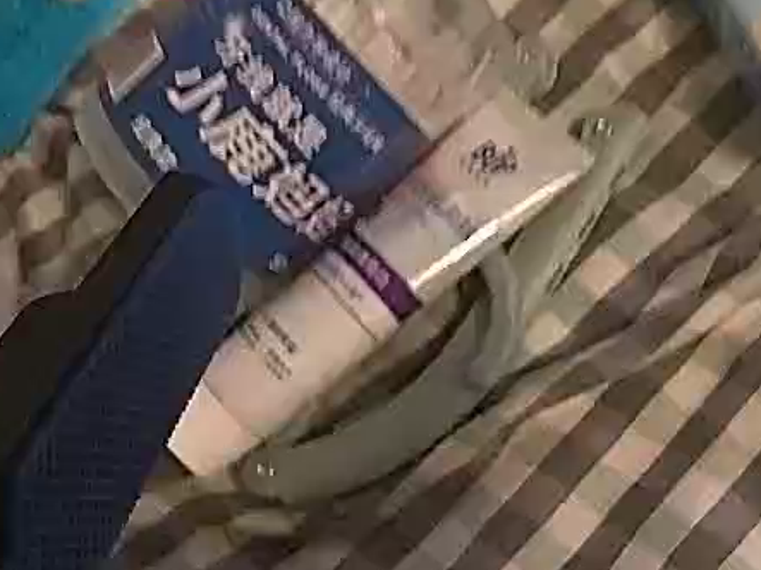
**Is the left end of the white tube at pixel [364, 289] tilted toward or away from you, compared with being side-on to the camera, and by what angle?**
3 degrees toward.

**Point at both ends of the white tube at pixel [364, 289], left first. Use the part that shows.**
[174, 455] and [554, 118]

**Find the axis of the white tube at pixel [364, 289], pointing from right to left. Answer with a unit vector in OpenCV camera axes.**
x=-0.74, y=0.67, z=-0.06

